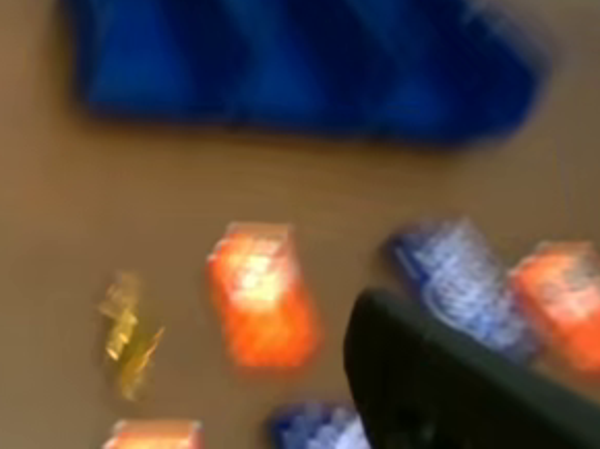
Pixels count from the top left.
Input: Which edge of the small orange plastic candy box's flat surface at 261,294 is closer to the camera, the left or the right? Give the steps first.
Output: Normal (right, down, forward): (0.44, -0.59, -0.68)
Result: Left
